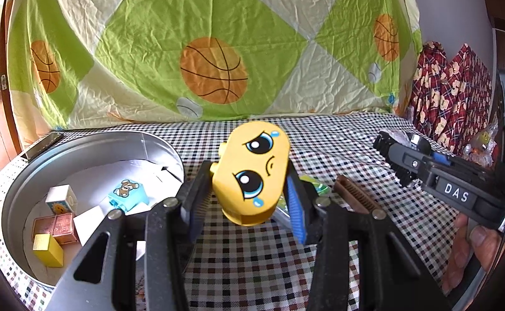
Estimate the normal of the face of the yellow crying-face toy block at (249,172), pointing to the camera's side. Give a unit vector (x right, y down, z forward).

x=0.02, y=-0.47, z=-0.88

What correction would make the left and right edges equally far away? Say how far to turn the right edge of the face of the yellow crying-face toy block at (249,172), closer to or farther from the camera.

Turn it closer to the camera by 1 deg

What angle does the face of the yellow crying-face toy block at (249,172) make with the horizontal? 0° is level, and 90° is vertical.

30 deg

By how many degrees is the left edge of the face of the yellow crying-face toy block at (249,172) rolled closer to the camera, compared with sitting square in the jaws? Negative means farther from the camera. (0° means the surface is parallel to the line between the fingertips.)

-1

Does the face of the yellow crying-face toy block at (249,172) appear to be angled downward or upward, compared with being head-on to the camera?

Upward

